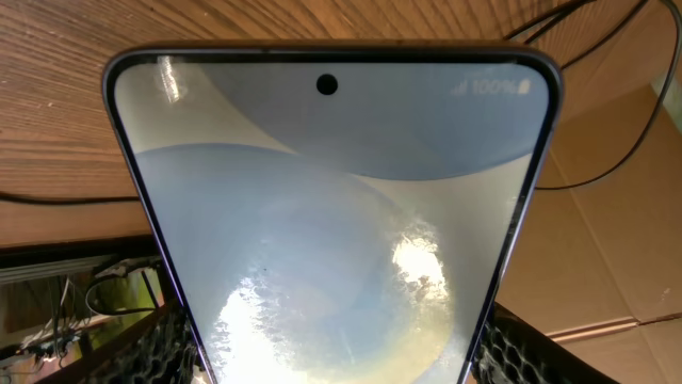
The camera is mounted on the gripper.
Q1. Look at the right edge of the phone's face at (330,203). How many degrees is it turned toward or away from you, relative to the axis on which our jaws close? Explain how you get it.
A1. Normal (right, down, forward): x=-0.04, y=0.52, z=-0.85
Line between the fingertips: x=1.00, y=0.01, z=0.00
Result: toward me by 2 degrees

